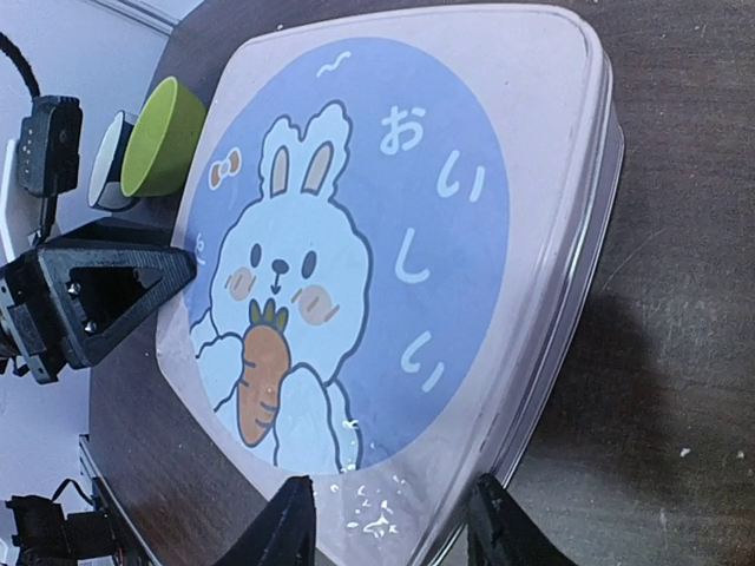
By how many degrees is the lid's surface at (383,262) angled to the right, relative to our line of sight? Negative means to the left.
-37
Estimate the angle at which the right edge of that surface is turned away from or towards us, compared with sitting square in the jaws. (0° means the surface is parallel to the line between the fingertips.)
Towards us by 36 deg.
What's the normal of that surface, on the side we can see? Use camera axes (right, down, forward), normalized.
(-0.61, -0.10, -0.79)
